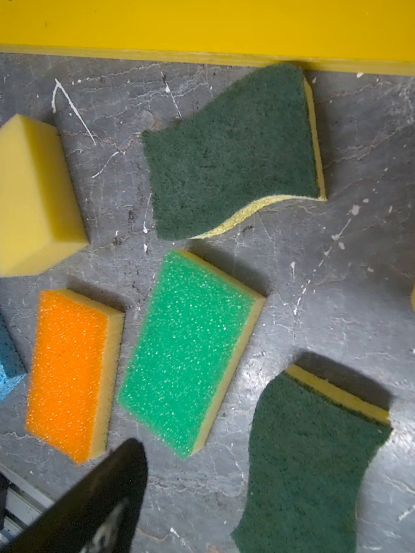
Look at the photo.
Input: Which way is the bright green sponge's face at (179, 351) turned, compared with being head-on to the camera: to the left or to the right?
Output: Left
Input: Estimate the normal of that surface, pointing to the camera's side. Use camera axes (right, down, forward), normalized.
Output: (-0.56, 0.05, -0.82)
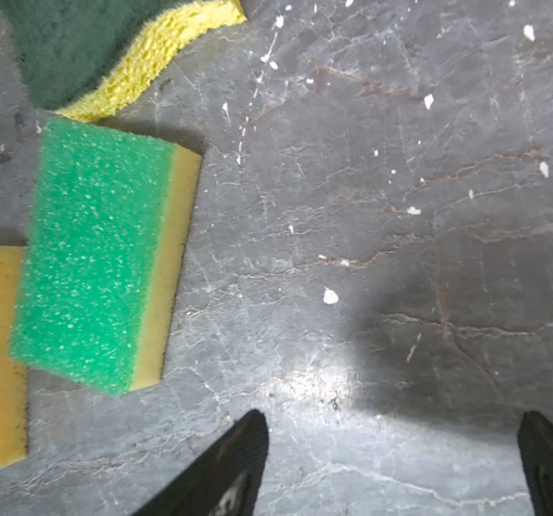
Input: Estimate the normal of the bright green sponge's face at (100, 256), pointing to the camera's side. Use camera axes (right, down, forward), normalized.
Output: (-0.50, 0.00, -0.87)
